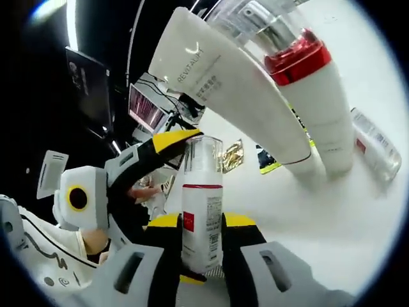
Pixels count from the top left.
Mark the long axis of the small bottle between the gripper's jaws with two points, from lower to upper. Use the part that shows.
(200, 273) and (202, 135)
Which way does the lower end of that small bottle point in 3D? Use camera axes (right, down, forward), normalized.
(-0.01, 0.96, -0.26)
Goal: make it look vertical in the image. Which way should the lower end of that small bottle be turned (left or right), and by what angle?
Turn it right by 1 deg
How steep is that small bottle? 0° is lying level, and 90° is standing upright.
19 deg
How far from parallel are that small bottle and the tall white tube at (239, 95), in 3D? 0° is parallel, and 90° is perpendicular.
67 deg
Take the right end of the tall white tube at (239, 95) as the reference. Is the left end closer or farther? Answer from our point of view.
Closer
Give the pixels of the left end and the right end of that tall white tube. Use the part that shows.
(152, 38) and (307, 173)
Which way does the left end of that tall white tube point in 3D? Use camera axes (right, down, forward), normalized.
(-0.80, -0.51, -0.32)
